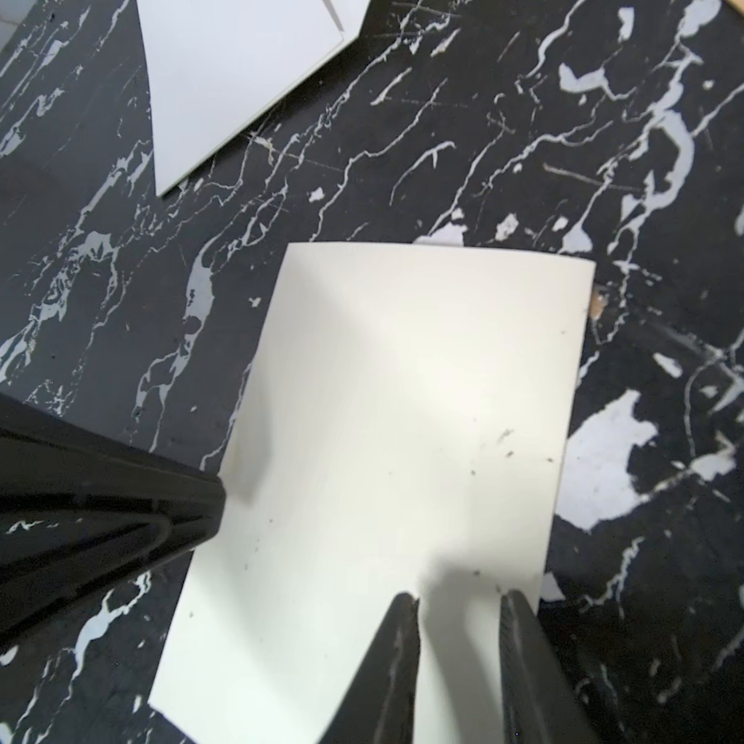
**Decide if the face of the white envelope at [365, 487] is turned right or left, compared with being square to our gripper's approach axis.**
left

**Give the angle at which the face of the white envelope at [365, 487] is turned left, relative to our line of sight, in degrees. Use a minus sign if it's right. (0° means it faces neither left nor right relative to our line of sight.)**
31

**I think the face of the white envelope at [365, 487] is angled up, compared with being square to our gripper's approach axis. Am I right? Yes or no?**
yes

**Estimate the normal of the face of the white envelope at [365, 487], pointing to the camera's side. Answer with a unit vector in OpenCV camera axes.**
(-0.51, -0.25, -0.82)

